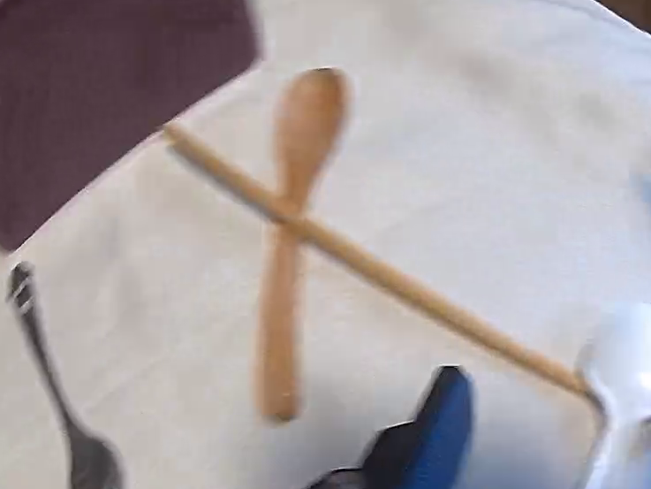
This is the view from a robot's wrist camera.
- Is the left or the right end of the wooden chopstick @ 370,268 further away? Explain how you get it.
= Ends: right 592,391; left 163,127
Axis, left to right (right, down, forward): x=0.72, y=0.44, z=-0.54
Result: Left.
